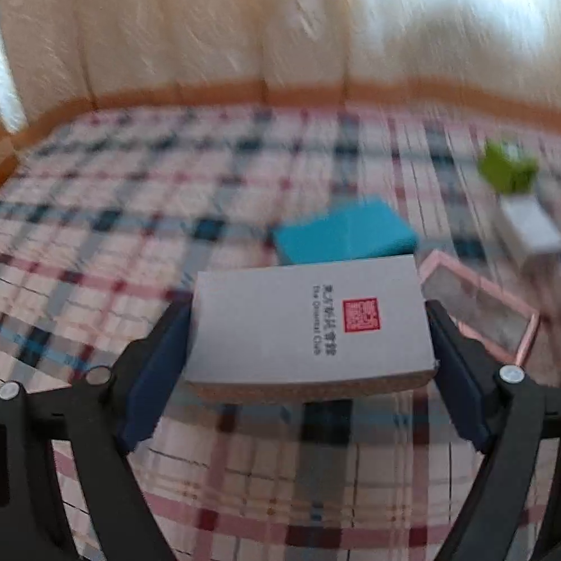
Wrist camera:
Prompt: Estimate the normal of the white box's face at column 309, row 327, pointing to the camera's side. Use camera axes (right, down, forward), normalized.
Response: (-0.19, -0.48, -0.86)

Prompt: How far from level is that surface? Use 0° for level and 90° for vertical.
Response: 12 degrees

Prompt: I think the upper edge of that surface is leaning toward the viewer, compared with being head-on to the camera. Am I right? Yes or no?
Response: no

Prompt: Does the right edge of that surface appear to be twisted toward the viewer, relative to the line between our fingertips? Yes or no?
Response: yes

